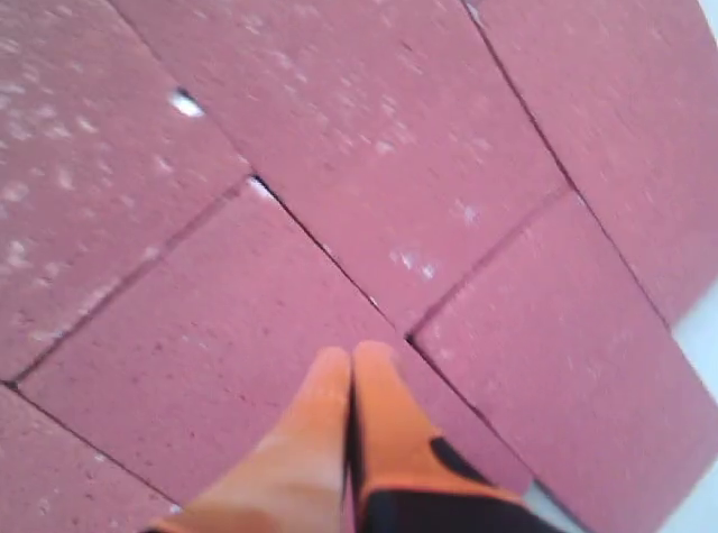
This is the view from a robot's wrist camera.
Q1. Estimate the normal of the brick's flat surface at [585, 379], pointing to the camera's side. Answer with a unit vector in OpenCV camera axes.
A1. x=0.35, y=0.21, z=-0.91

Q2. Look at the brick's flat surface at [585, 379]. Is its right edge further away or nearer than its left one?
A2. Further away

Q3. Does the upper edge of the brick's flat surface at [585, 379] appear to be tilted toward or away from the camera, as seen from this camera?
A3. Toward

